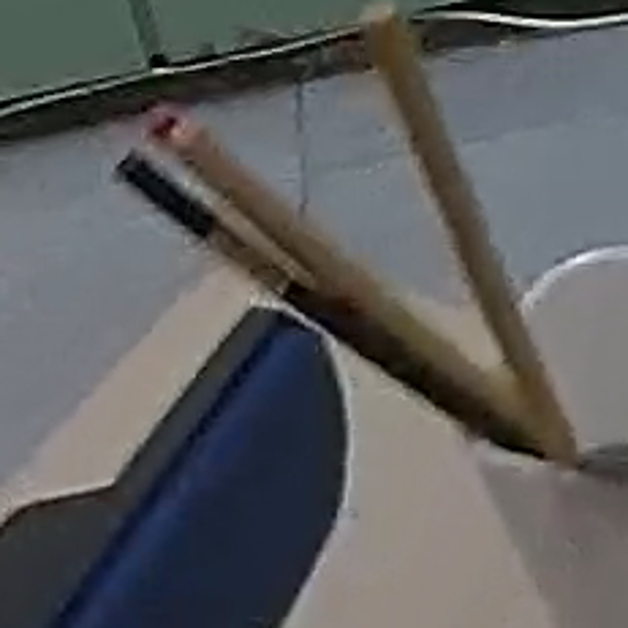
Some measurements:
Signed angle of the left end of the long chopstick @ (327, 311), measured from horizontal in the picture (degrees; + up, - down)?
35
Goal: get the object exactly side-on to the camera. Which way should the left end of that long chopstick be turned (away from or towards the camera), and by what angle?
Turn it away from the camera by 31 deg
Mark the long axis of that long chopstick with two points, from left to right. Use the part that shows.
(119, 160) and (543, 452)
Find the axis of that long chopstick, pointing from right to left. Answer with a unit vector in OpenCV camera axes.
x=-0.72, y=-0.48, z=-0.50
